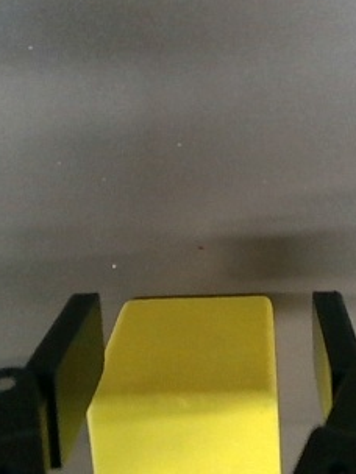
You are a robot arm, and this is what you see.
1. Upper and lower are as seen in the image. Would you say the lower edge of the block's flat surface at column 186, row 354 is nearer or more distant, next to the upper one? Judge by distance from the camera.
nearer
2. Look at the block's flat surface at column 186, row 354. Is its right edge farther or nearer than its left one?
nearer
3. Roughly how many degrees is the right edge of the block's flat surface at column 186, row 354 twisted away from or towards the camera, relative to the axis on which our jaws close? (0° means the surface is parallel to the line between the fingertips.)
2° towards the camera
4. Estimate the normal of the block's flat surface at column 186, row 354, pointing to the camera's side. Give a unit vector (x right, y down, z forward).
(-0.09, -0.89, -0.45)
